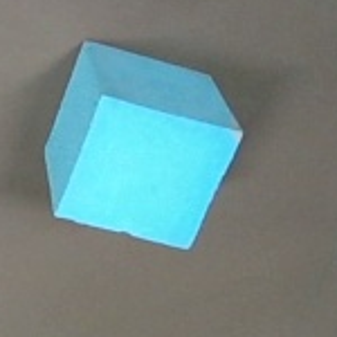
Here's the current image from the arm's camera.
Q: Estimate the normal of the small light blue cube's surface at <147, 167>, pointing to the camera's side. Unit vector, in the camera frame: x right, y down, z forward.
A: (0.21, 0.48, -0.86)
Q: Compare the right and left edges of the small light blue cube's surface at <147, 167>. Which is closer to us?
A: Left.
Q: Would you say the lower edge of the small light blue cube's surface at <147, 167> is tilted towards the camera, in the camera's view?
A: No.
